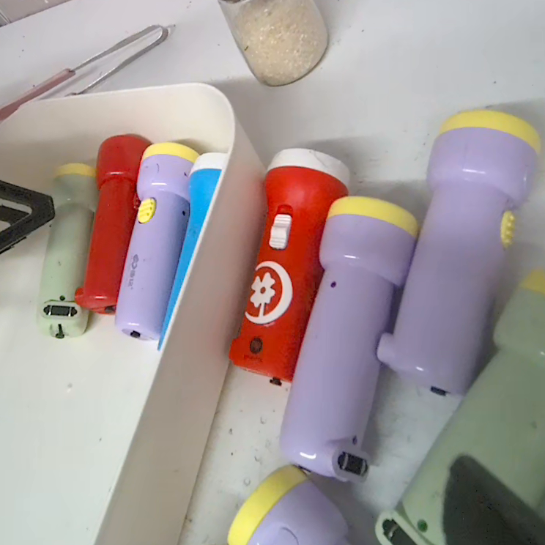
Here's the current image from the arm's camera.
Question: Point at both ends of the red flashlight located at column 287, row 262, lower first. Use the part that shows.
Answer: column 264, row 379 and column 309, row 149

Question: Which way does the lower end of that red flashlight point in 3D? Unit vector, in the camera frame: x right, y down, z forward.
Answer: [-0.22, 0.96, -0.18]

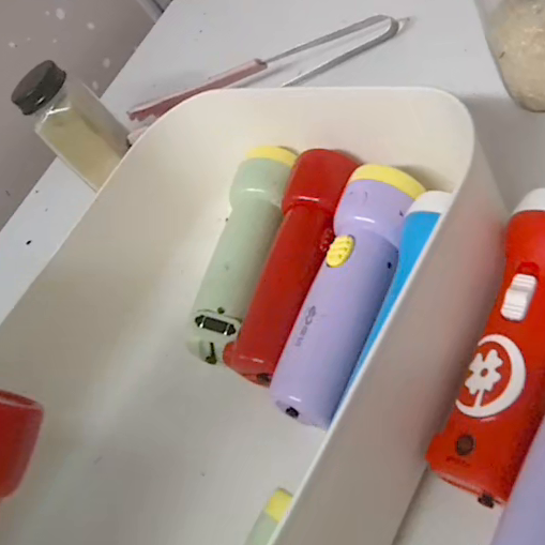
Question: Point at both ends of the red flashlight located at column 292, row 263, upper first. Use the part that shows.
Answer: column 334, row 149 and column 249, row 379

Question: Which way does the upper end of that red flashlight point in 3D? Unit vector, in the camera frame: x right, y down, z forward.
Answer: [0.35, -0.86, 0.36]

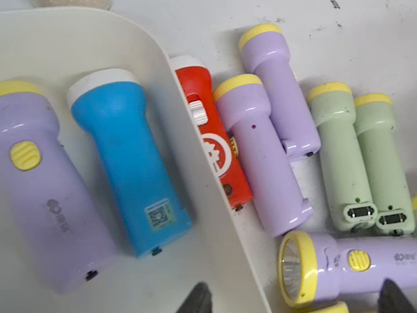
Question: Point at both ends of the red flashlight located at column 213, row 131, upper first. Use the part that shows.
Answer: column 184, row 53 and column 242, row 207

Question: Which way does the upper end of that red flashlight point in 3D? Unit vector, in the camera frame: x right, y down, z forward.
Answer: [-0.36, -0.91, 0.20]

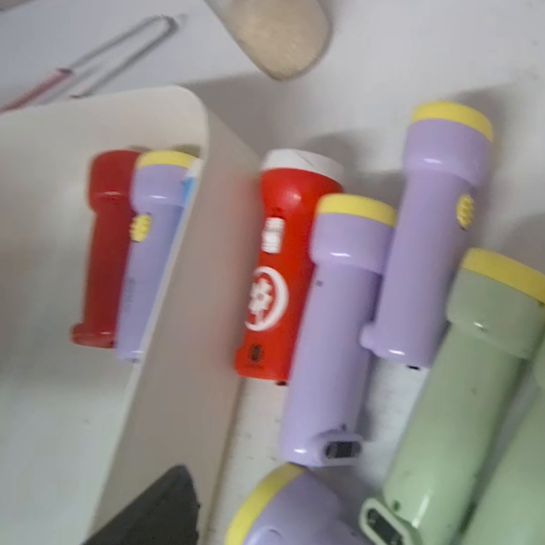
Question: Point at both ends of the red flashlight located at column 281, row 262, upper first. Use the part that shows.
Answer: column 297, row 149 and column 263, row 381

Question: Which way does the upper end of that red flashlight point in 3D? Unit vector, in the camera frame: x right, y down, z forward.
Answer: [0.14, -0.99, 0.09]

